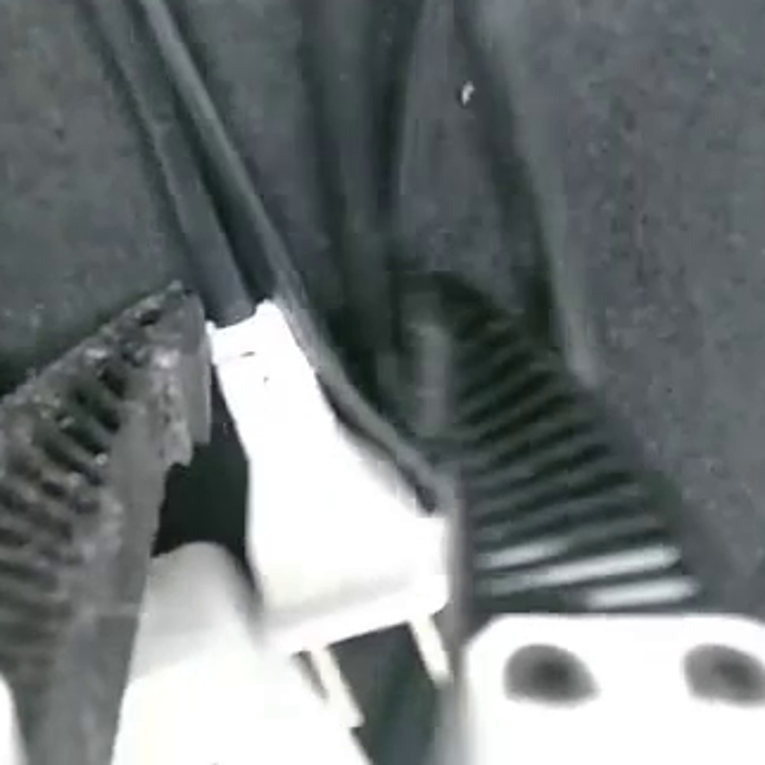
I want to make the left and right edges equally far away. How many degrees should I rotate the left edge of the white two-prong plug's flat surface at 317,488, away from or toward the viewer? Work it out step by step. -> Normal (right, down, forward): (0.17, 0.28, -0.94)
Result: turn it 7° away from the viewer
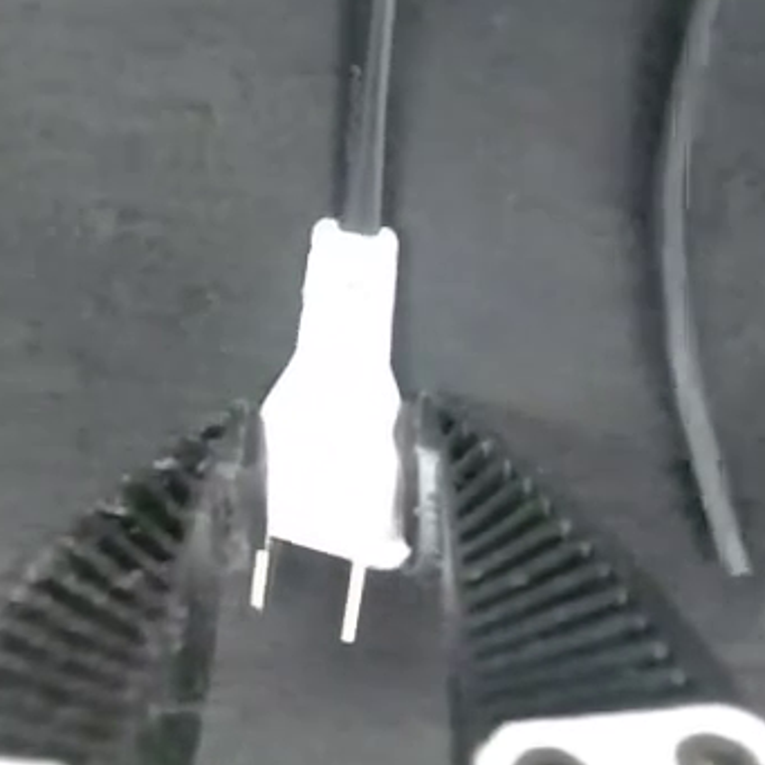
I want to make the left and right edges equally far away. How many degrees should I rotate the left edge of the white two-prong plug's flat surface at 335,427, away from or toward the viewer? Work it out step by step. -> Normal (right, down, forward): (-0.04, 0.47, -0.88)
Result: turn it 5° toward the viewer
